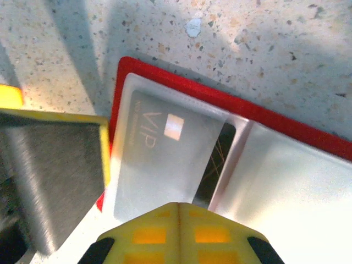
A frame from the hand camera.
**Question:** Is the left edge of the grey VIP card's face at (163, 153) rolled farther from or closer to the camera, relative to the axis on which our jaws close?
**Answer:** Farther

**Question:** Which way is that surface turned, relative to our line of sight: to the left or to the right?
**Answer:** Left

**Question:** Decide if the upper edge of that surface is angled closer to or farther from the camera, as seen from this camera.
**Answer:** Closer

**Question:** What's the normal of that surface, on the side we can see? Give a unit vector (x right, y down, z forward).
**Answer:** (-0.47, 0.23, -0.85)

